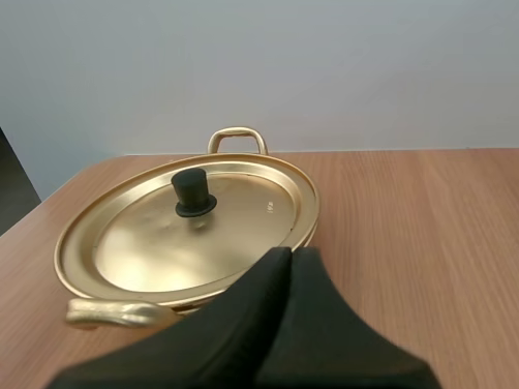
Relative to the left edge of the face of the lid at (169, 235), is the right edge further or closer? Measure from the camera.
closer
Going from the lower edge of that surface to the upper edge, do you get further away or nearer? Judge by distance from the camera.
further away
